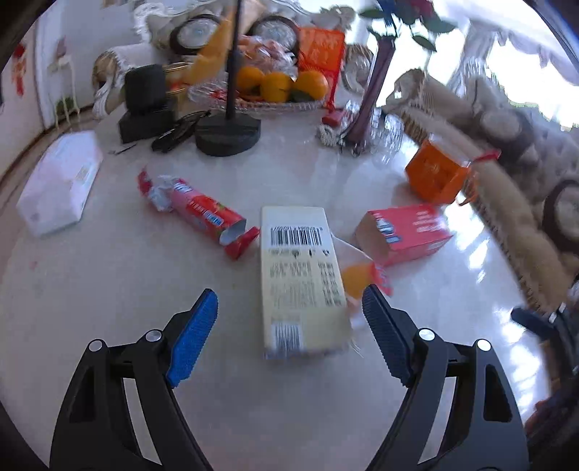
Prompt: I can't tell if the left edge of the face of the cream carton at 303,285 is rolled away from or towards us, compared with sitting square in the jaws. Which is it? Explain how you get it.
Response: Normal (right, down, forward): [0.16, -0.64, -0.75]
Line between the fingertips: [1.00, 0.01, 0.02]
Result: Towards us

